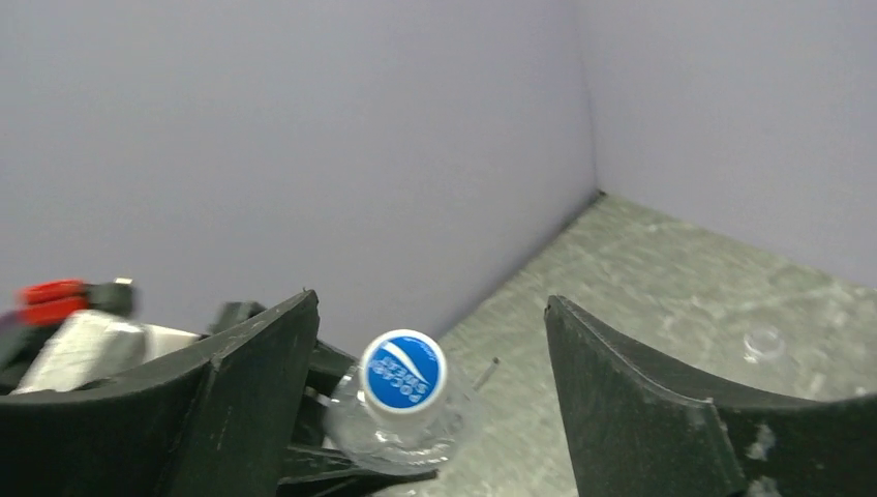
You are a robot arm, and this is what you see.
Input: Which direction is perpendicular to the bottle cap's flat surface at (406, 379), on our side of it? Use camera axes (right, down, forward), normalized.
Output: (-0.13, -0.32, -0.94)
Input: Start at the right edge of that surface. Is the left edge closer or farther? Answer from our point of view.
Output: farther
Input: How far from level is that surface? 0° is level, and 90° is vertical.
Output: 30 degrees
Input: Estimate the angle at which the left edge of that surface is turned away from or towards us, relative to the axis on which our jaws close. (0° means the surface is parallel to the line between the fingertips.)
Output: 6 degrees away
